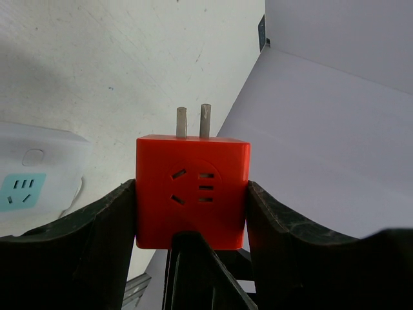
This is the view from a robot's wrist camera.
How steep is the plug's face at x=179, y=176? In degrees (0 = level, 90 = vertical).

63°.

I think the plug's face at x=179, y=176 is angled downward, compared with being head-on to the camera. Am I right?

Yes.

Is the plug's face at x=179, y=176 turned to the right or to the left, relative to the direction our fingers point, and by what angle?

7° right.

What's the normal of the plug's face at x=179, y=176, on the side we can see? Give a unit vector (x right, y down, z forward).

x=0.10, y=0.14, z=-0.98

